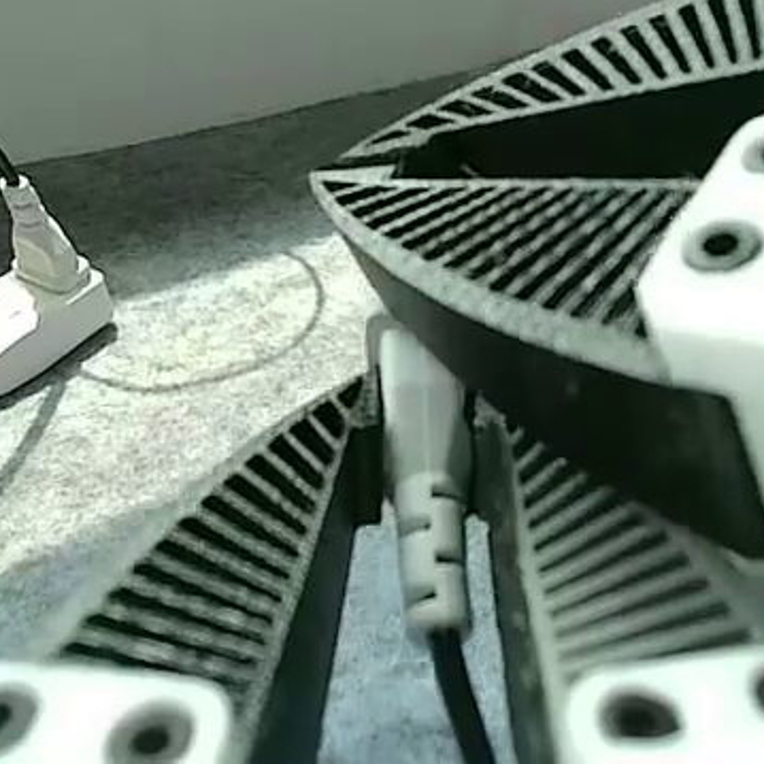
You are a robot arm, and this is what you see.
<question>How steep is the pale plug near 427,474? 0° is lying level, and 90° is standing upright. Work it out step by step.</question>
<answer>Ends: upper 414,324; lower 442,635
Axis, lower to upper (right, down, forward): [-0.06, -0.83, 0.56]
Up: [-0.01, -0.77, -0.63]
Result: 17 deg.</answer>
